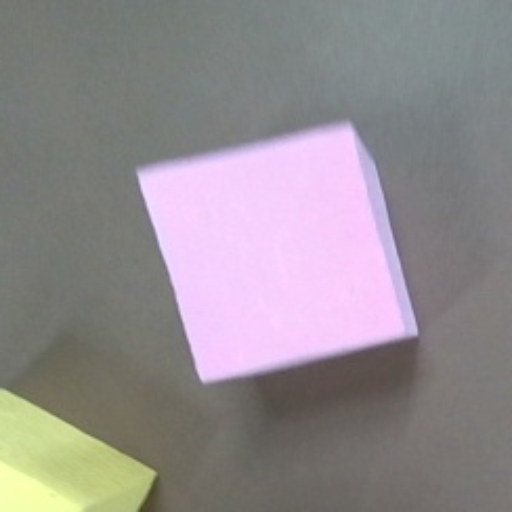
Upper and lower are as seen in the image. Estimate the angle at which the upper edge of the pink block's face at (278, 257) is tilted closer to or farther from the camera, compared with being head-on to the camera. Farther by 5 degrees.
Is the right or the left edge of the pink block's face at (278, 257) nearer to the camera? Right.
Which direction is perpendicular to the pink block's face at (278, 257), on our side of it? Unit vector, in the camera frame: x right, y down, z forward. [-0.24, -0.08, -0.97]
